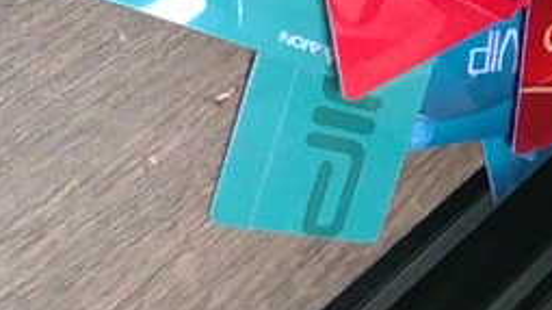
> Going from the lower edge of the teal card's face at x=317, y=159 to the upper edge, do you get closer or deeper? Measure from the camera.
closer
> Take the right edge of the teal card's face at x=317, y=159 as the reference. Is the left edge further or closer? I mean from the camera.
closer
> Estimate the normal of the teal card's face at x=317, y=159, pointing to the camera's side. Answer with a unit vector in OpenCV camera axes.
[0.59, 0.28, -0.76]
